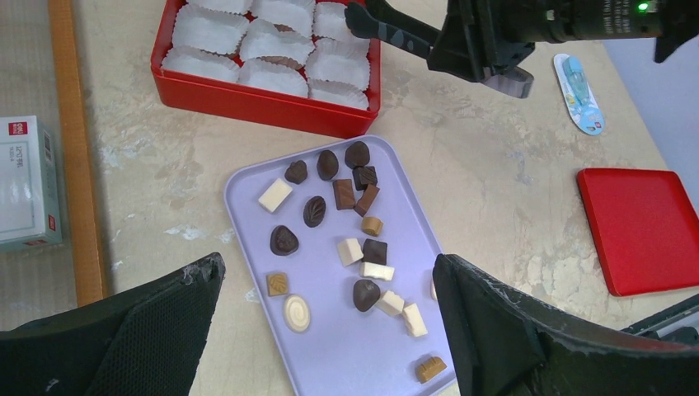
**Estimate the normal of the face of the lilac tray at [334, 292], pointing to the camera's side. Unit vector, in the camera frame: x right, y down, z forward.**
x=0.29, y=-0.32, z=-0.90

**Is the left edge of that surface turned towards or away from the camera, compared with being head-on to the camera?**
towards the camera

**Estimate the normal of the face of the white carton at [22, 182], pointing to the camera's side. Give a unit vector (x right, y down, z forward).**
x=0.30, y=-0.32, z=-0.90

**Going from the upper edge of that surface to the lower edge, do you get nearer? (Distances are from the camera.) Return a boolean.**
true

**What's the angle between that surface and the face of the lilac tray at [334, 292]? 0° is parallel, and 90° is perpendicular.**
1°

